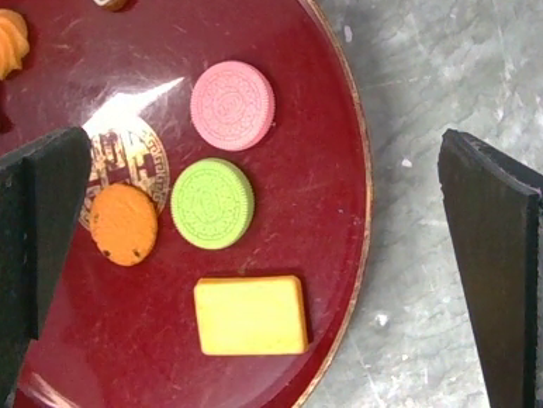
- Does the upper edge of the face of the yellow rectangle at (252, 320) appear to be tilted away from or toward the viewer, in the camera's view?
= Toward.
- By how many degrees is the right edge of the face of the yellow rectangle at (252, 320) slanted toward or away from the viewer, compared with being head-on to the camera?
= Toward by 25 degrees.
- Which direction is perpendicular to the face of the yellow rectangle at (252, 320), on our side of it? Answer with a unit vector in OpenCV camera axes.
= (-0.38, 0.12, -0.91)
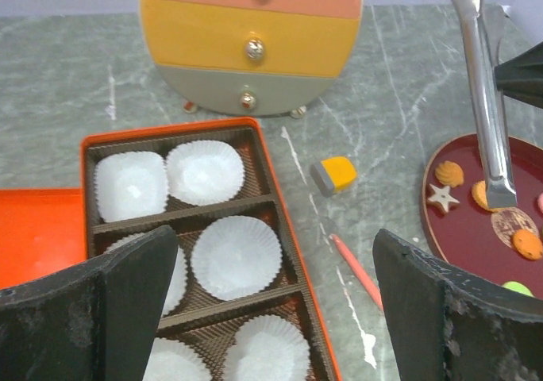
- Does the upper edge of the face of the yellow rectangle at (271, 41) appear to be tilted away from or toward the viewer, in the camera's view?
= Toward.
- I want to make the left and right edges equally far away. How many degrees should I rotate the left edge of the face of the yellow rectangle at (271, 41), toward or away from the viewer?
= Turn it away from the viewer by 7 degrees.
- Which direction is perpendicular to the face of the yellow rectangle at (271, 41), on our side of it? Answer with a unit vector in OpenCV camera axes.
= (0.10, 0.87, -0.49)
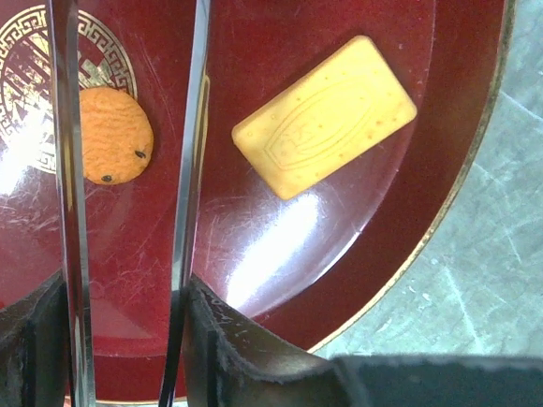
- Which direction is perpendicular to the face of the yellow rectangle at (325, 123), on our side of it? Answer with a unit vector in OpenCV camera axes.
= (0.06, 0.34, -0.94)
